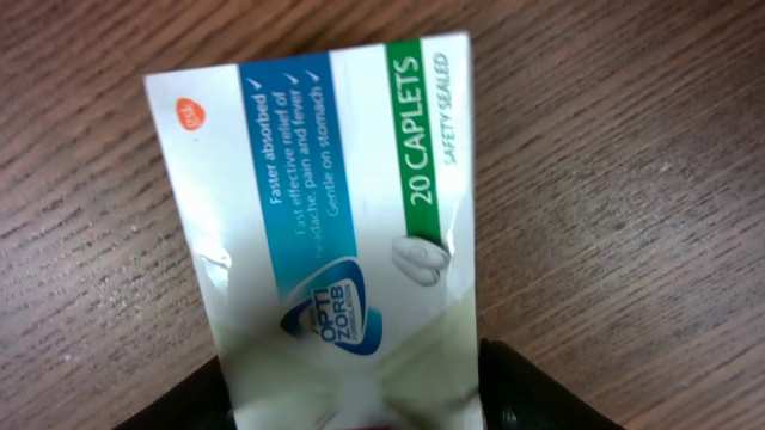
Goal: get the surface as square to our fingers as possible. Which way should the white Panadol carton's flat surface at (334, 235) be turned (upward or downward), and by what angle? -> turn it down by 10 degrees
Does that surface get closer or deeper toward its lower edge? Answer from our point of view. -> deeper
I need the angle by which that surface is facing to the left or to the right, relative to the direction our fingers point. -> right by 2 degrees
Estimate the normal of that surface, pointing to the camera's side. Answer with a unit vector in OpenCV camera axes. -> x=0.03, y=0.26, z=-0.96
